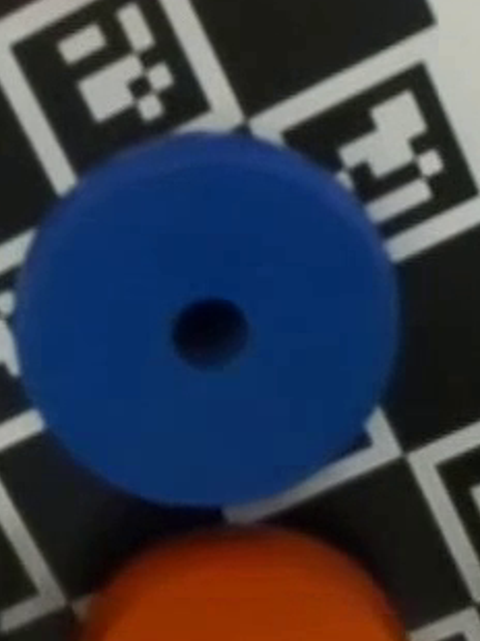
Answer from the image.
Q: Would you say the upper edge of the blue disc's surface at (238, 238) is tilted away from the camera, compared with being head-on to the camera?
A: No
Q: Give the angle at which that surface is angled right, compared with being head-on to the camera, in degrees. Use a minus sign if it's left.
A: 7
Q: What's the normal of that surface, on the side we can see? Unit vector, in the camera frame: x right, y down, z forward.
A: x=0.12, y=0.24, z=-0.96
